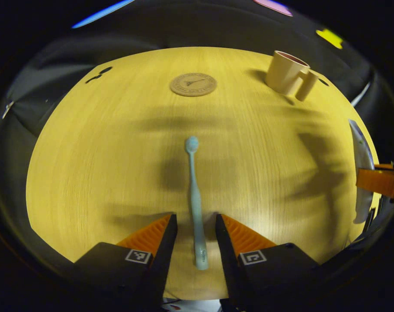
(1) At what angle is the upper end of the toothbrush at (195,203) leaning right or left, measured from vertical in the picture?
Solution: left by 6°
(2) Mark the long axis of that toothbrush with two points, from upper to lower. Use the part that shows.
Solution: (189,136) and (203,270)
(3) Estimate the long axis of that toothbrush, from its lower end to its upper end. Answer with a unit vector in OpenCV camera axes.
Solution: [-0.09, -0.90, 0.42]
